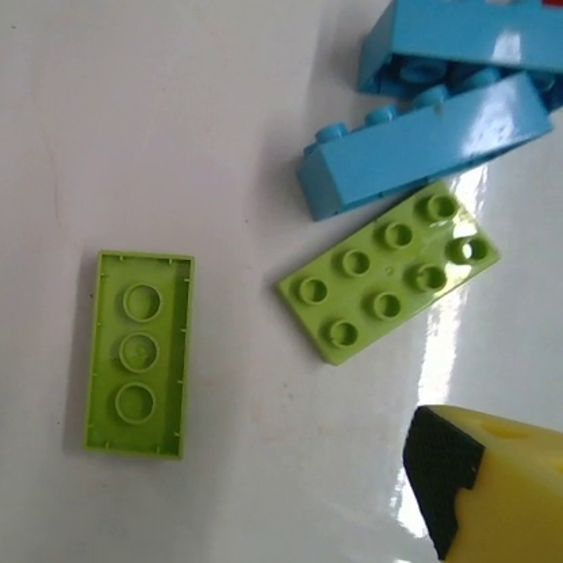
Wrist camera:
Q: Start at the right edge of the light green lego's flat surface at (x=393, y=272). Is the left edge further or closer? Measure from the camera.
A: closer
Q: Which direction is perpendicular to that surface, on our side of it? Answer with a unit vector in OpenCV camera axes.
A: x=0.17, y=-0.06, z=-0.98
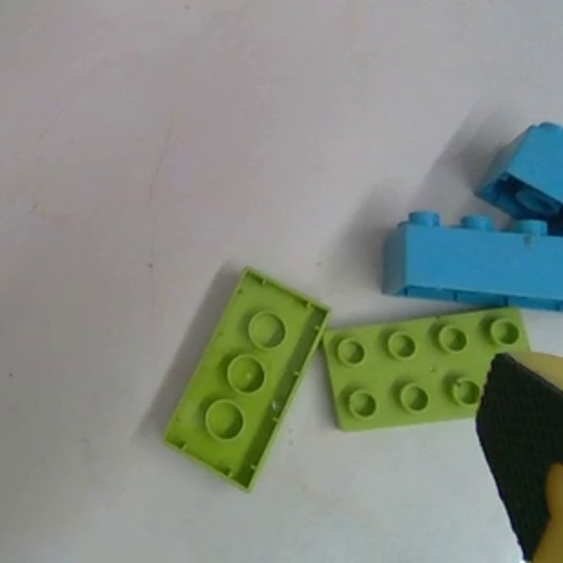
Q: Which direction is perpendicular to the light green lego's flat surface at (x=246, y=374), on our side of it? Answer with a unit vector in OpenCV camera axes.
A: x=0.05, y=-0.15, z=-0.99
